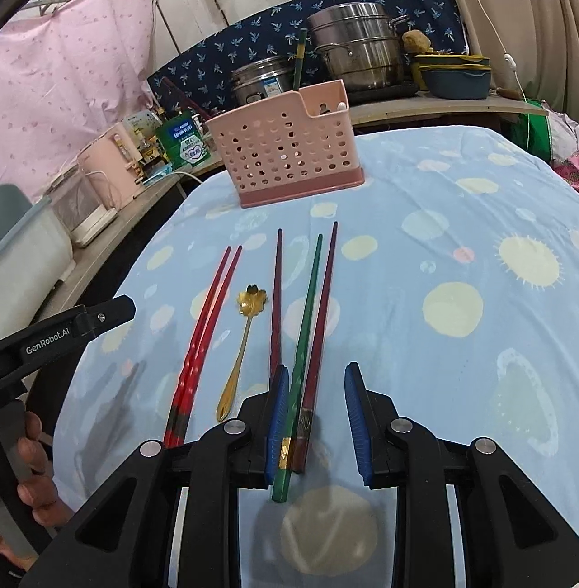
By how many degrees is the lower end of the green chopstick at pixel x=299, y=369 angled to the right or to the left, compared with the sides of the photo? Left by 9 degrees.
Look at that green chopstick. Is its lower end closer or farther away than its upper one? Closer.
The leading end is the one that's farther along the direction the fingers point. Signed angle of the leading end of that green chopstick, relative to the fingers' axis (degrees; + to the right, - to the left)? 7
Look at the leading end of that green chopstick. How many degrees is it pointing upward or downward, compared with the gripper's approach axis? Up by 32 degrees.
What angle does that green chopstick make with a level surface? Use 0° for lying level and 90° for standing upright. 2 degrees.
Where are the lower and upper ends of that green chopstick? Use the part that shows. x=279, y=502 and x=320, y=233
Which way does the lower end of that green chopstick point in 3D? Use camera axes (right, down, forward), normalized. [-0.16, 0.71, -0.69]
